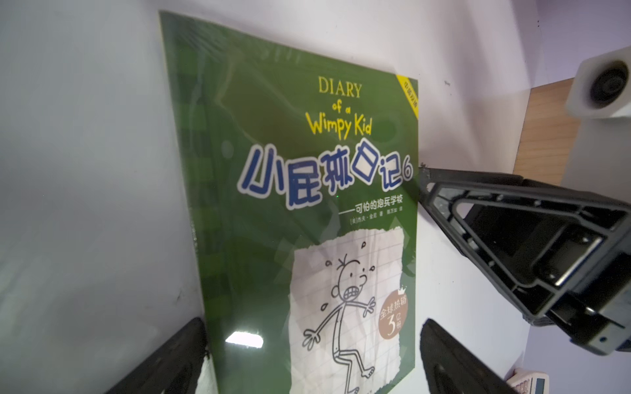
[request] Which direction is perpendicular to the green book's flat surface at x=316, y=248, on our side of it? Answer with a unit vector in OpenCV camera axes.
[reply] x=0.59, y=0.09, z=-0.80
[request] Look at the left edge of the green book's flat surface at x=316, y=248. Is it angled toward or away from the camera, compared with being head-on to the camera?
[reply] toward the camera
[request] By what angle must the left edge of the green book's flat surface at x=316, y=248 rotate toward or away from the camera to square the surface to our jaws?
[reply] turn it away from the camera by 36°
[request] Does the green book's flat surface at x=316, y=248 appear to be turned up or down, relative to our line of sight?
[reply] down
